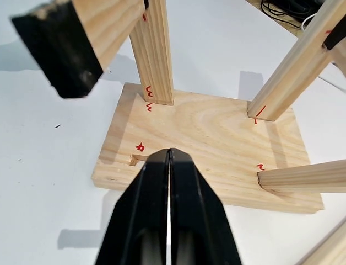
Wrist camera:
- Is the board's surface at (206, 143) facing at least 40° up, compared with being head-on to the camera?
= no
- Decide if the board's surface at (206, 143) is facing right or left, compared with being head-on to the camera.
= right
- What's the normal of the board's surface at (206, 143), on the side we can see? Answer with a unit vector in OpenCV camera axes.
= x=0.10, y=-0.51, z=-0.86
